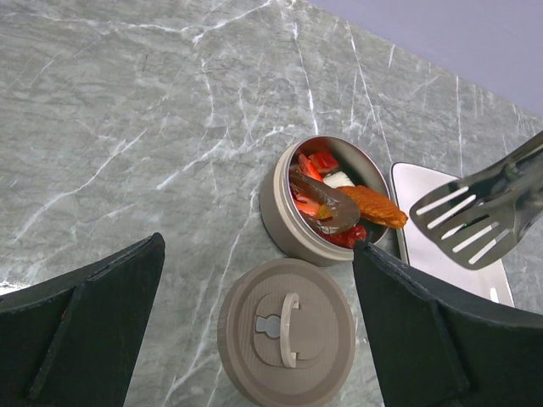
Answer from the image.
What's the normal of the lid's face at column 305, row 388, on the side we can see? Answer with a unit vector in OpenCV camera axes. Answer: x=0.43, y=-0.37, z=-0.82
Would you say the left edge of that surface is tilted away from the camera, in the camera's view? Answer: Nope.
